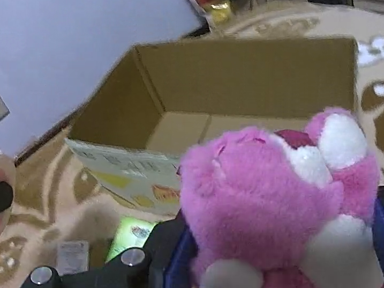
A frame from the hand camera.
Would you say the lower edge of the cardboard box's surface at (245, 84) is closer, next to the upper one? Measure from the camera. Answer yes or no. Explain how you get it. Normal (right, down, forward): [-0.35, 0.75, -0.55]
Result: no
